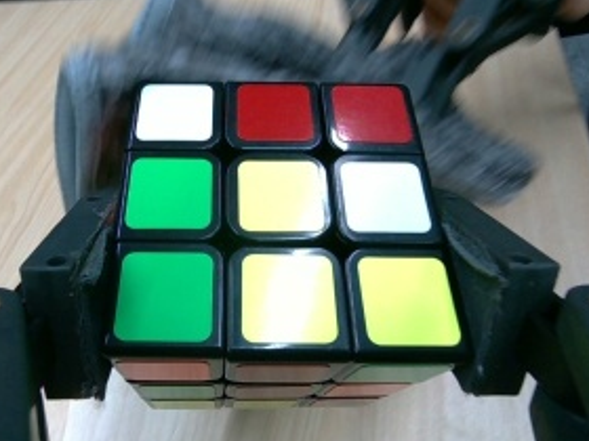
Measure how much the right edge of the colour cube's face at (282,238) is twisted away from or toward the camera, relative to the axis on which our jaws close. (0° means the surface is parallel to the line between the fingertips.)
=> Toward the camera by 1°.
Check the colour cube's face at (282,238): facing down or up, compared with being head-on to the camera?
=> Up.
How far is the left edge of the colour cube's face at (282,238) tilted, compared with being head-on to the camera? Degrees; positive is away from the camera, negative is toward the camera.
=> -5
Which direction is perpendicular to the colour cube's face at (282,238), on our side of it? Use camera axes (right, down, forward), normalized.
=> (0.09, -0.51, -0.85)
